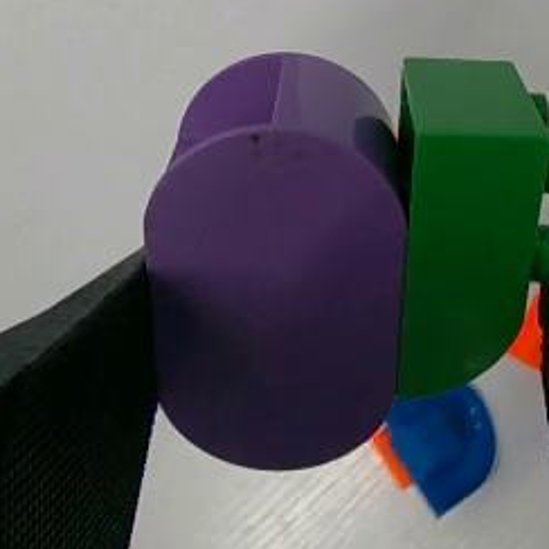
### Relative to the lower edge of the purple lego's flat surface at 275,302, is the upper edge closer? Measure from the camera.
yes

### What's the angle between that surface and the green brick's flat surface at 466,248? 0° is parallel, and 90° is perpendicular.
2 degrees

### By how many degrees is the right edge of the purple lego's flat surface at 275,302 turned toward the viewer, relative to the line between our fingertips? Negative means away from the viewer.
-1

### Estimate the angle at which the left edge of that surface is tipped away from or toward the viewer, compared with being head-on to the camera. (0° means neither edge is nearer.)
7 degrees away from the viewer

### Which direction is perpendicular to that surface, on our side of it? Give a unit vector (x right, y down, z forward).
x=-0.11, y=0.49, z=-0.87

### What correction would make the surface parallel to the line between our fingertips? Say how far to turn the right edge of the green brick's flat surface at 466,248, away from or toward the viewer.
turn it 3 degrees toward the viewer

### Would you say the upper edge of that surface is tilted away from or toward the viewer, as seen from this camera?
toward the viewer

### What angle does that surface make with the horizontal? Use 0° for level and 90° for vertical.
37 degrees

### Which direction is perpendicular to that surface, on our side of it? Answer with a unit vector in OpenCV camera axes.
x=-0.07, y=0.48, z=-0.87

